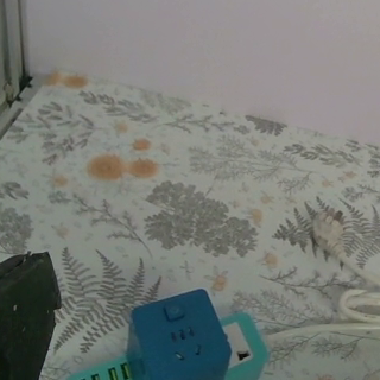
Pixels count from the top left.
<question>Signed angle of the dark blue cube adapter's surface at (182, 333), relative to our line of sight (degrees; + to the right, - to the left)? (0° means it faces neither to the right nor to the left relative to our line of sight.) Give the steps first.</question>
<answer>Normal (right, down, forward): [0.10, -0.69, -0.72]
Result: 6</answer>
